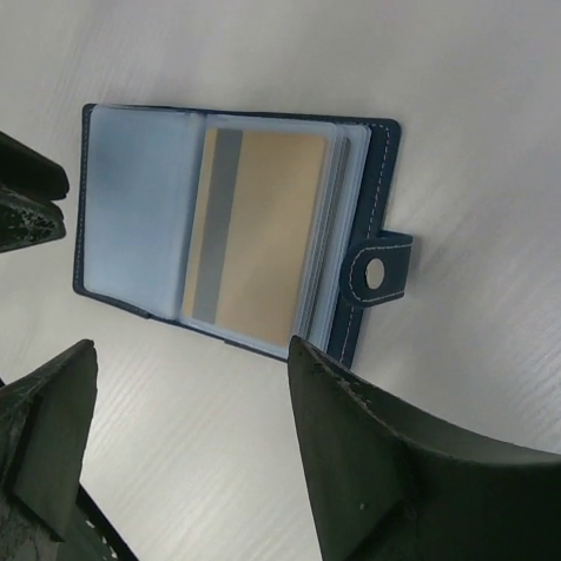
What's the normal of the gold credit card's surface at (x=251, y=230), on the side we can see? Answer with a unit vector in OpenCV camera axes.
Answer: [-0.39, 0.09, -0.92]
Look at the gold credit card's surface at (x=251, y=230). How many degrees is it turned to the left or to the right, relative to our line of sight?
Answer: left by 26°
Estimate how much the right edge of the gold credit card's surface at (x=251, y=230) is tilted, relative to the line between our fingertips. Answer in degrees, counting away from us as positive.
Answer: -33
